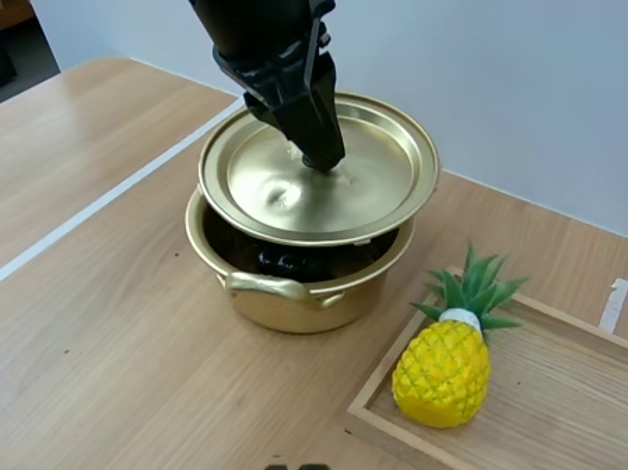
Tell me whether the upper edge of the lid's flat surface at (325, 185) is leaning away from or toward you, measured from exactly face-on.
away
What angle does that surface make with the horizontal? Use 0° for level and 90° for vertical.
5 deg
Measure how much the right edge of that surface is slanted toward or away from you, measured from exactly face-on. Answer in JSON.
{"direction": "toward", "degrees": 2}
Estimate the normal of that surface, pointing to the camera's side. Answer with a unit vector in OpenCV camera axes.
(-0.04, -0.69, -0.72)
